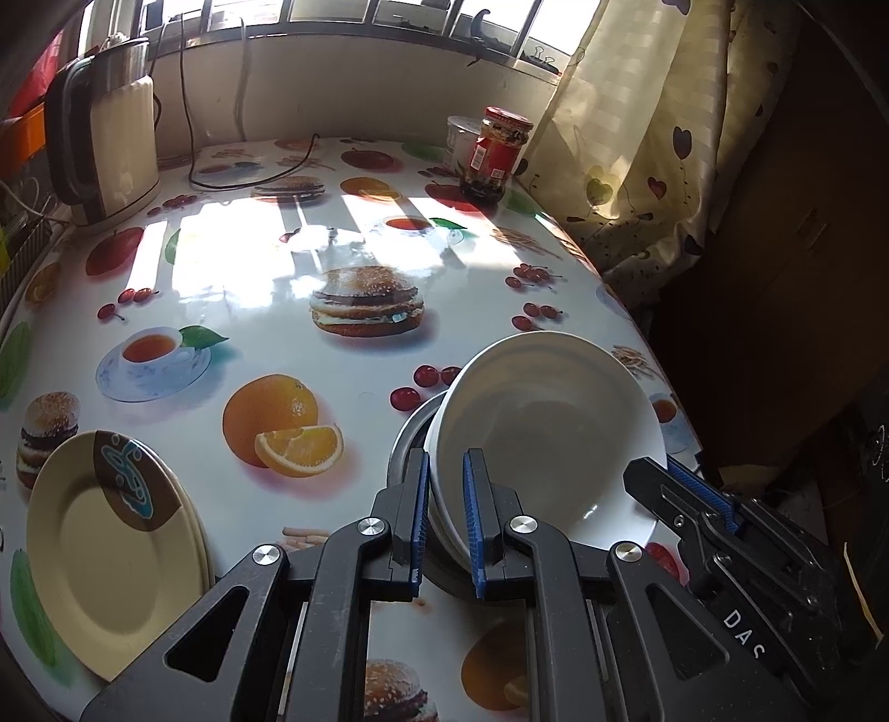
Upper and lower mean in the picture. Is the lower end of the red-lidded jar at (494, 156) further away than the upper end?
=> Yes.
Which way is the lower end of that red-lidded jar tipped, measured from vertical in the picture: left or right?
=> Left.
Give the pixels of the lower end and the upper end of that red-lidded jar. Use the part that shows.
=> (477, 202) and (511, 111)
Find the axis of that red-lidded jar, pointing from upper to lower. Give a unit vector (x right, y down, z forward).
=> (-0.25, 0.60, 0.76)
